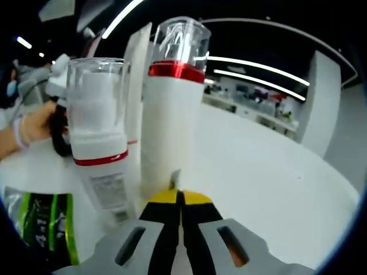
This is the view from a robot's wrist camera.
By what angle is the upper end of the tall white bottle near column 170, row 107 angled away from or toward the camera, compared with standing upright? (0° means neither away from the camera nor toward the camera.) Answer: away by 9 degrees
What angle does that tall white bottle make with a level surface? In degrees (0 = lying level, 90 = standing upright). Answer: 81 degrees
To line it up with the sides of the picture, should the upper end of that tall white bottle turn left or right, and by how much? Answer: turn it left by 10 degrees
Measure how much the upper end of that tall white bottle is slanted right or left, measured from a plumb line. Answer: right by 1 degree
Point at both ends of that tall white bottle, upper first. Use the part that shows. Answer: column 189, row 17 and column 158, row 200
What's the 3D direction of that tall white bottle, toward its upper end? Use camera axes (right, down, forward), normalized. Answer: [0.18, -0.95, -0.24]
